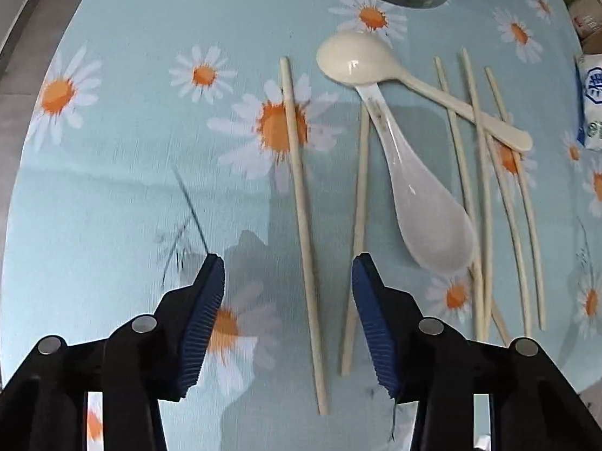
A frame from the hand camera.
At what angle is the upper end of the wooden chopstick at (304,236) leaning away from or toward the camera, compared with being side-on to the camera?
2° away
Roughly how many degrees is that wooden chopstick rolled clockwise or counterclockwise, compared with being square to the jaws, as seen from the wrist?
7° counterclockwise
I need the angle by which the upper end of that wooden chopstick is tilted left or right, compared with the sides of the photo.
6° left
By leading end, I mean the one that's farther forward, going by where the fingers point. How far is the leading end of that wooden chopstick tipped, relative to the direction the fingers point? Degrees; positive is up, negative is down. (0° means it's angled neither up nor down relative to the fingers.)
63
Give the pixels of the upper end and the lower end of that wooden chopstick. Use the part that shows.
(284,57) and (323,414)
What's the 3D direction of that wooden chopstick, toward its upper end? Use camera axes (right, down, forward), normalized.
[-0.11, -0.99, 0.07]
